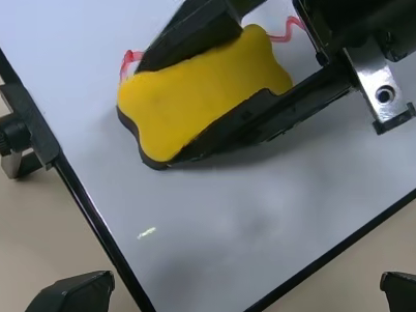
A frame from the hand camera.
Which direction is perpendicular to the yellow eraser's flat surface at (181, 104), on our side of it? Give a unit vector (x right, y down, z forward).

(0.15, -0.23, -0.96)

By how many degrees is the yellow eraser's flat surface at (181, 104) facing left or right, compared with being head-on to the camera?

Right by 5 degrees.

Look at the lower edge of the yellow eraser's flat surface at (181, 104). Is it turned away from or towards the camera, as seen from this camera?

Towards the camera.

